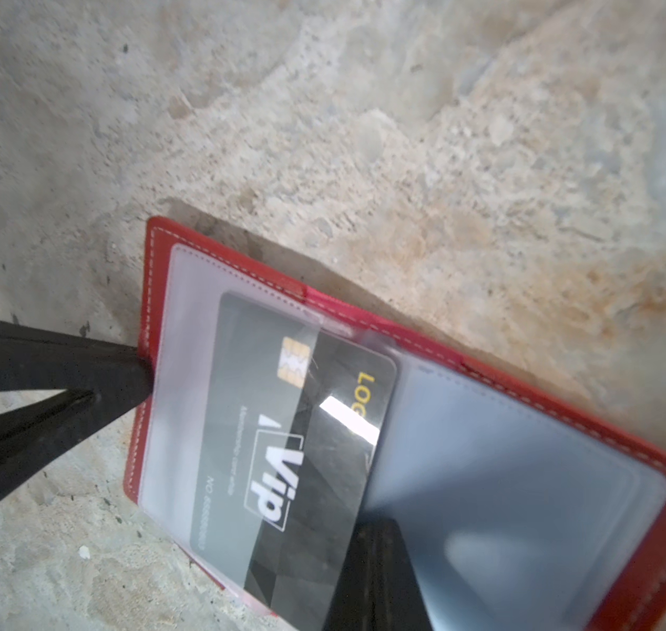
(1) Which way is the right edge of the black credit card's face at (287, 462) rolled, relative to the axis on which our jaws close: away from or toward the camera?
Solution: Toward the camera.
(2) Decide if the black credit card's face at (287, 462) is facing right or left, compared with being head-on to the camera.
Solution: Left.
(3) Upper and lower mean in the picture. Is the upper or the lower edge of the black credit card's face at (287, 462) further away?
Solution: The lower edge.
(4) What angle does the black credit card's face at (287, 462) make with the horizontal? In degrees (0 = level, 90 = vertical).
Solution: 3 deg.
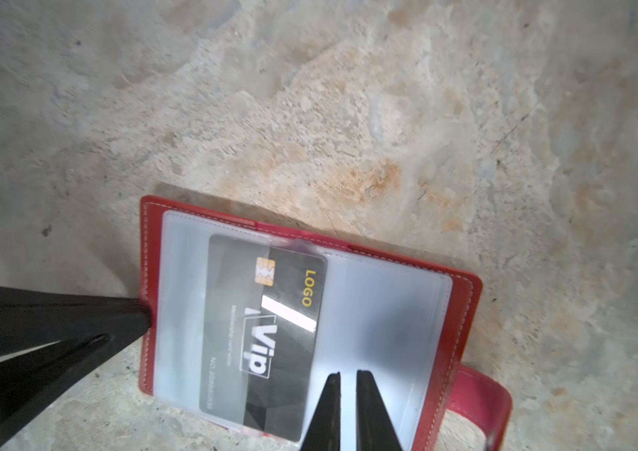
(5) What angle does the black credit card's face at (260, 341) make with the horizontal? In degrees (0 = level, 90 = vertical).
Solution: 1 deg.
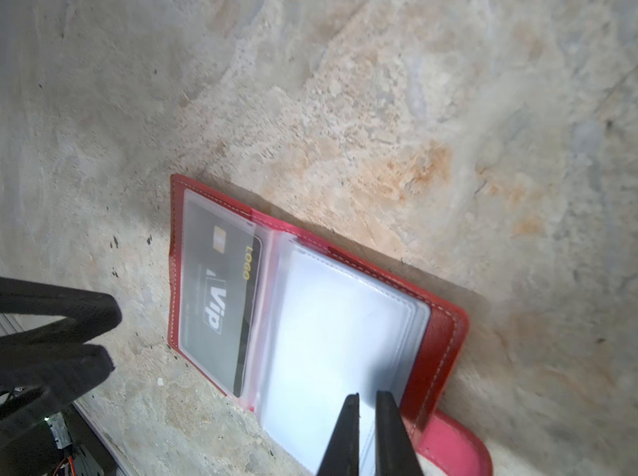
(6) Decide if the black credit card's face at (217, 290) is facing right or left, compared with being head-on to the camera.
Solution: Left.
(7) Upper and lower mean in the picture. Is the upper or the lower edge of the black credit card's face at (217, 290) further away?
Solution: The lower edge.
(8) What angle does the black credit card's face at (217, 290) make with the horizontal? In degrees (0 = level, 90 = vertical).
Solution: 2 deg.
